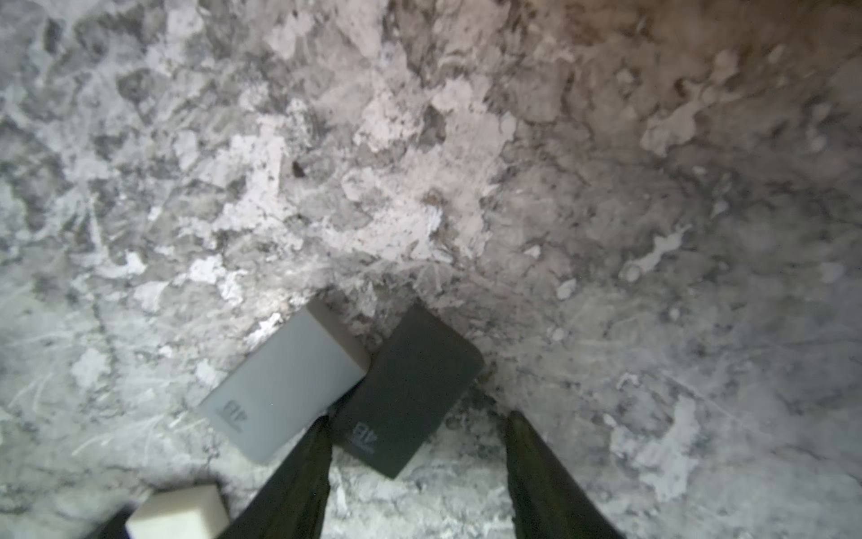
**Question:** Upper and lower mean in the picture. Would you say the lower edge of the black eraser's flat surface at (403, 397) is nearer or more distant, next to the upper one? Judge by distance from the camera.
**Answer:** more distant

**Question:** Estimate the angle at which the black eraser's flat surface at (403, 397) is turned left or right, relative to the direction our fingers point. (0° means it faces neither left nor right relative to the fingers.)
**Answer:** 0°

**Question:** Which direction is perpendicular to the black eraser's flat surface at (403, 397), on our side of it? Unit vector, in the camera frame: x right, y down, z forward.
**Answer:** (0.02, 0.21, -0.98)

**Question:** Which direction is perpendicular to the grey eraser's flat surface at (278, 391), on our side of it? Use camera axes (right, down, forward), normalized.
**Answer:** (0.04, 0.24, -0.97)

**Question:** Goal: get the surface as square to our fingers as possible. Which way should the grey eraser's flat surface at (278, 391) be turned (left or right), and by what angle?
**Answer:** turn it left by 1°

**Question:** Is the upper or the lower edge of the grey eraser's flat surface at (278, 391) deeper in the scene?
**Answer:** the lower edge

